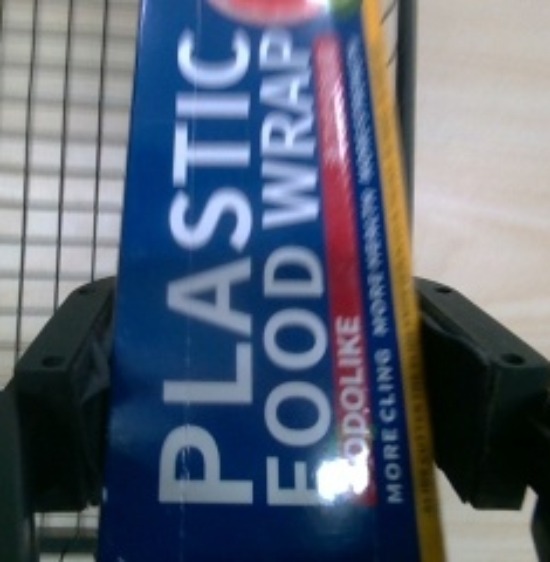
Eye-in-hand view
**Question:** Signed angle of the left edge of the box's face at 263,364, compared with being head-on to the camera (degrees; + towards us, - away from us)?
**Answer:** 4

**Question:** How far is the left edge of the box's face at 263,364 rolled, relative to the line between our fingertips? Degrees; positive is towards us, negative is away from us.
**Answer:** -2

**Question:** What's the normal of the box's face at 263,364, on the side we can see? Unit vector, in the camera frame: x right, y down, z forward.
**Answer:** (0.08, -0.29, -0.95)

